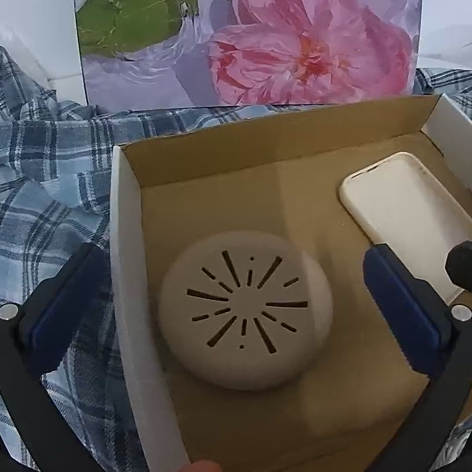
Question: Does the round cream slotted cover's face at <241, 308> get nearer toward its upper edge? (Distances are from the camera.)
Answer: no

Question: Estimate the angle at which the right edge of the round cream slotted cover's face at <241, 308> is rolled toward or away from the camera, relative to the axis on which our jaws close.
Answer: 0°

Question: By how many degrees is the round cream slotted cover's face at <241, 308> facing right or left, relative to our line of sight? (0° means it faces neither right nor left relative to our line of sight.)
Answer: right by 2°

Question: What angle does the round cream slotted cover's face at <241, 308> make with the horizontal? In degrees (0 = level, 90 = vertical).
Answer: 2°

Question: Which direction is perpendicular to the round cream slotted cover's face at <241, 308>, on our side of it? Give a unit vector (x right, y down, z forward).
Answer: (0.02, -0.48, -0.88)

